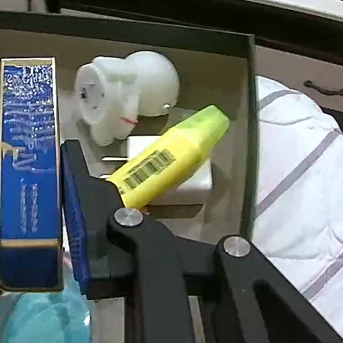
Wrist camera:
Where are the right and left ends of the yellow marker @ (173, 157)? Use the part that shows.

(223, 112) and (120, 200)

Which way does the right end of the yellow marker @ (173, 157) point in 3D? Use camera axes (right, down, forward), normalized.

[0.72, -0.60, 0.35]

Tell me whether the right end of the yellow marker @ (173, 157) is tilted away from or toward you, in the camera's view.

away

